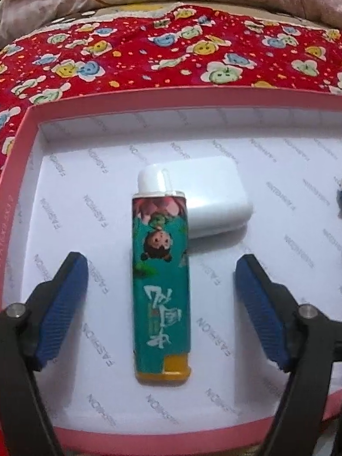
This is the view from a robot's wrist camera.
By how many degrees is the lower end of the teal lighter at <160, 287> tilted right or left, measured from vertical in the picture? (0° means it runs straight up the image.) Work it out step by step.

Ends: lower <164, 381>; upper <157, 192>
Result: 2 degrees right

